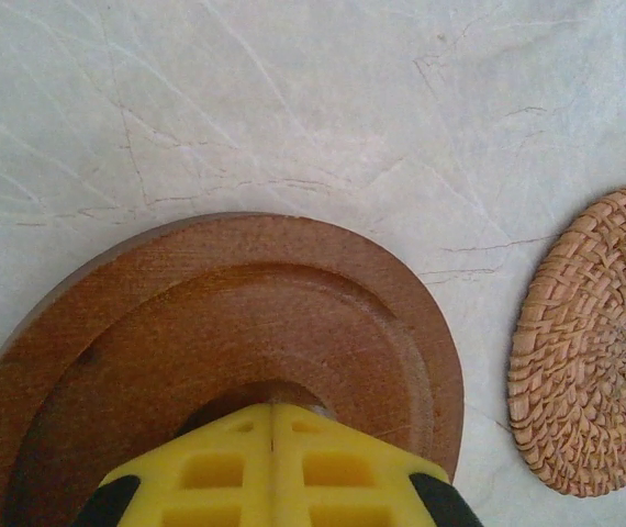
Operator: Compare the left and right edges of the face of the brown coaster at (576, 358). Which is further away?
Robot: Right
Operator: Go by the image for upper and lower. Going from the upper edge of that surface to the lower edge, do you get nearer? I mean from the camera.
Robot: No
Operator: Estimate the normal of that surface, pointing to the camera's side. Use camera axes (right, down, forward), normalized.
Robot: (0.48, 0.15, -0.86)
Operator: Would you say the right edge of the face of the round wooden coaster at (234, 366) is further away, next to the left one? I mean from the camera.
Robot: Yes
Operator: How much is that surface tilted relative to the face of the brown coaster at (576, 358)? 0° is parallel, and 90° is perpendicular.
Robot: 3 degrees
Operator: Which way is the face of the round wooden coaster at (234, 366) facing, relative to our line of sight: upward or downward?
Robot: Down
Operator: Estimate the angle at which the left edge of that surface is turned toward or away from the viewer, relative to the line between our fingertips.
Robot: Toward by 19 degrees
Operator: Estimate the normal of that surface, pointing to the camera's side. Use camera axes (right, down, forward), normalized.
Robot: (0.43, 0.17, -0.89)
